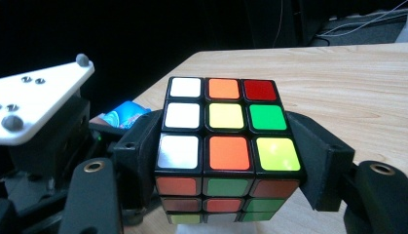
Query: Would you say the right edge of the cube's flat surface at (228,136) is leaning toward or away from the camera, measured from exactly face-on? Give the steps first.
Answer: Normal (right, down, forward): [0.07, -0.64, -0.76]
Result: away
